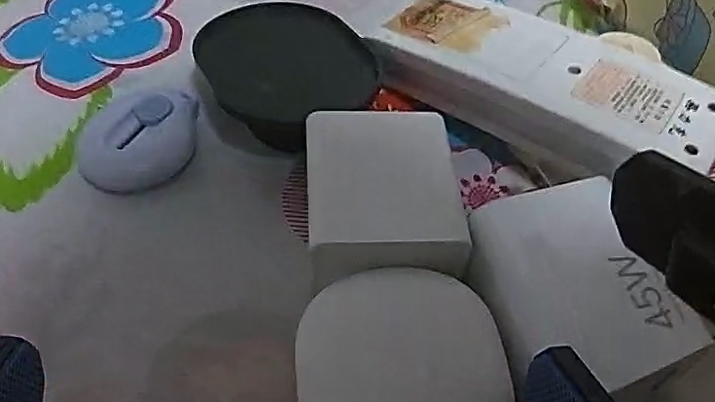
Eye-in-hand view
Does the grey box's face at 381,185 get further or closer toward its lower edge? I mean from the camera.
Closer.
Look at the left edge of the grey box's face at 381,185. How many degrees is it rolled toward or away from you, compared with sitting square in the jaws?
Away by 3°.
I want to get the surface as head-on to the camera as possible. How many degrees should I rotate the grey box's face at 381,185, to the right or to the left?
Turn it left by 7°.
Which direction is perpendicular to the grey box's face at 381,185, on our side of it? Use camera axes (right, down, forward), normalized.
x=0.07, y=-0.64, z=-0.76
